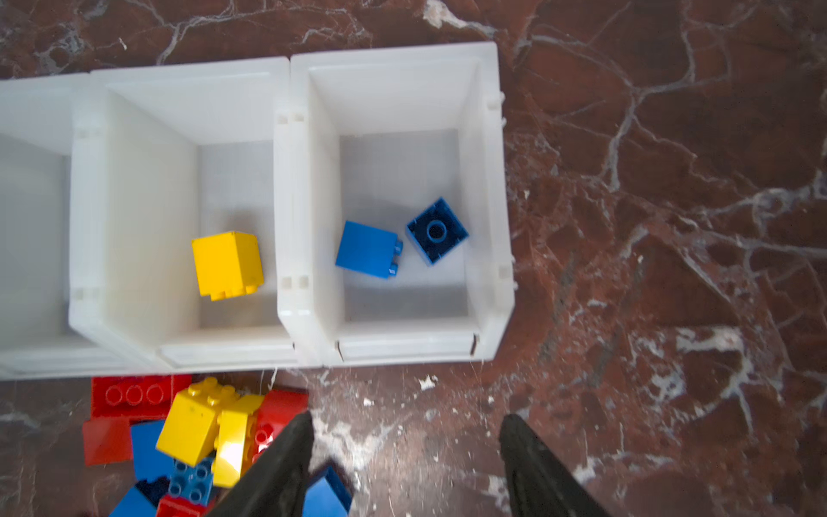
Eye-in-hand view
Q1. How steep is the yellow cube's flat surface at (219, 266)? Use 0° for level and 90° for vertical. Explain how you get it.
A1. Normal (right, down, forward): (-0.01, -0.02, -1.00)
Up: (0.00, -0.06, -1.00)
Result: 3 degrees

